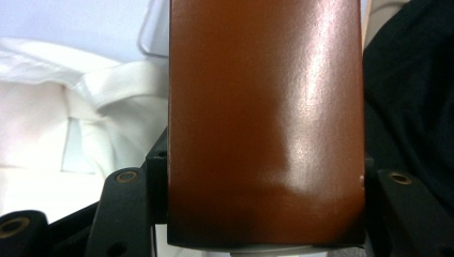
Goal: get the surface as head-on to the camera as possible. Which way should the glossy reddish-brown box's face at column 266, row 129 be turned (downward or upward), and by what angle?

turn it 2° downward

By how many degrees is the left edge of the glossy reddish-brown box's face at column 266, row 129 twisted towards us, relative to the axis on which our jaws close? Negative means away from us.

-3

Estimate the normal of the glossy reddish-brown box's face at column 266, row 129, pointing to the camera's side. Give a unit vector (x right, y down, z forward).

[-0.05, -0.03, -1.00]

